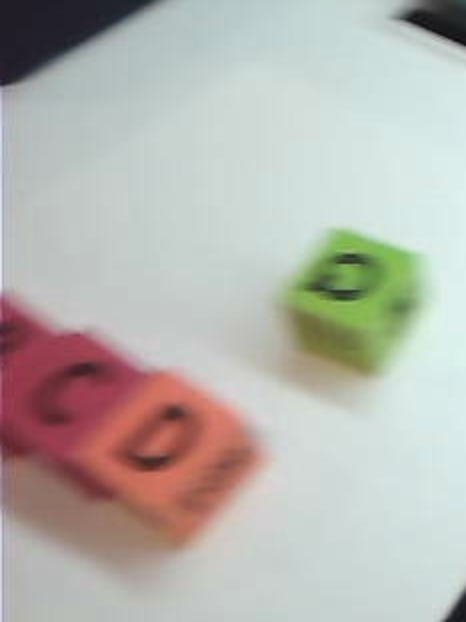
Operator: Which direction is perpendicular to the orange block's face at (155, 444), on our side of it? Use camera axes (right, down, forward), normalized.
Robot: x=-0.25, y=-0.52, z=-0.82
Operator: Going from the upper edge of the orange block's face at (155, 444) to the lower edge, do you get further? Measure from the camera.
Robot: no
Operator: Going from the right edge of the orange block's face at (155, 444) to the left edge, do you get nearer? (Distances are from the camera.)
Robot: no
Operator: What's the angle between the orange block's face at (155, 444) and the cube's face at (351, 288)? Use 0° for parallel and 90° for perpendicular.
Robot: 1 degree
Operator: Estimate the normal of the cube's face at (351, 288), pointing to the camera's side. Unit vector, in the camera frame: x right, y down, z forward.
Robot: x=-0.27, y=-0.52, z=-0.81
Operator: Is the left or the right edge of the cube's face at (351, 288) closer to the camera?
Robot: the right edge
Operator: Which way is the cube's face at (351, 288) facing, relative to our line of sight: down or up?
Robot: up
